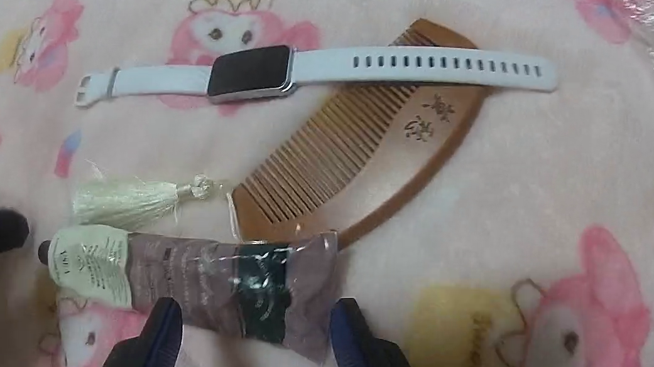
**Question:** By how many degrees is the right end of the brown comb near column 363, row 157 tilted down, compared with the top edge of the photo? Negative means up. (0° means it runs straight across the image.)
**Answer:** -30

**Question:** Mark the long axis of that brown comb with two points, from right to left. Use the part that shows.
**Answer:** column 486, row 86 and column 237, row 229

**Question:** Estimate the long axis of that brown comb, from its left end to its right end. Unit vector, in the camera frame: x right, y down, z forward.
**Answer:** x=0.87, y=-0.49, z=0.00

